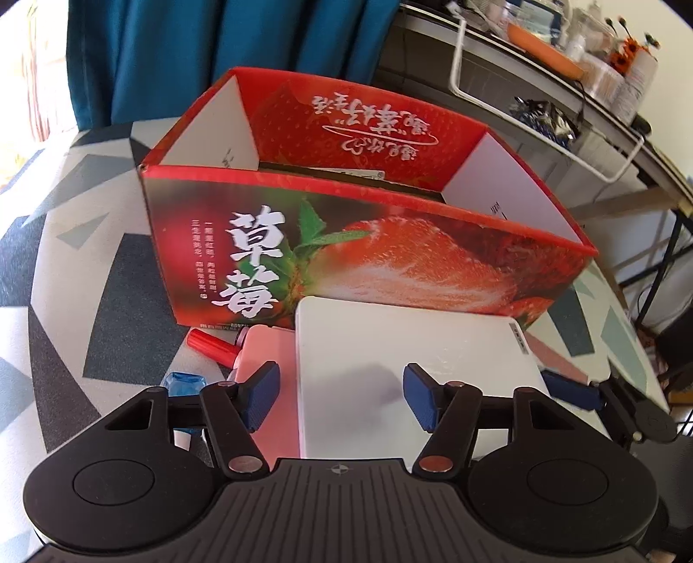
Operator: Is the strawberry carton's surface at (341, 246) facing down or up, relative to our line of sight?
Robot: Down
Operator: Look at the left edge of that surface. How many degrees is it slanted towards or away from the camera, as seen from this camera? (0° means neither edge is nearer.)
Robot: Towards by 6 degrees
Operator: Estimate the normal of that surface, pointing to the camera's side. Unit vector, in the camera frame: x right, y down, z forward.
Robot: [0.09, 0.74, -0.67]
